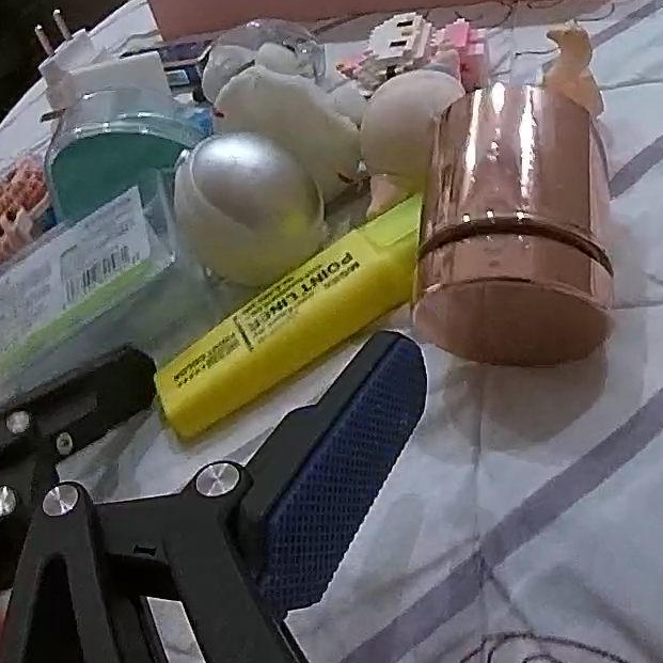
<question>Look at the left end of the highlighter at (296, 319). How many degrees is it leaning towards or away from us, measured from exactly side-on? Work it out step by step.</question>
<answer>Ends: left (164, 417); right (435, 223)
Axis, right to left (right, down, forward): [-0.82, 0.58, -0.03]
Result: 0 degrees</answer>
